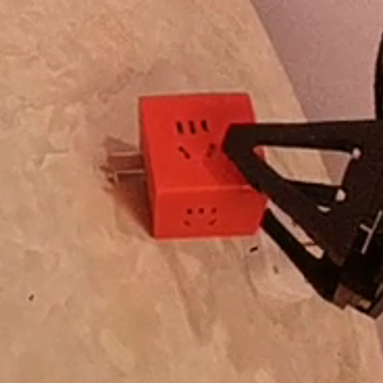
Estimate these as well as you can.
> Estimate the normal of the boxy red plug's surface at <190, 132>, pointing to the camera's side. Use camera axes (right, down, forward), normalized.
x=0.06, y=-0.41, z=-0.91
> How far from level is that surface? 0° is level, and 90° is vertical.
45°
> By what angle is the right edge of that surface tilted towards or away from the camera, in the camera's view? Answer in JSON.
{"direction": "away", "degrees": 3}
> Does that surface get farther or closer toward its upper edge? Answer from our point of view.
farther
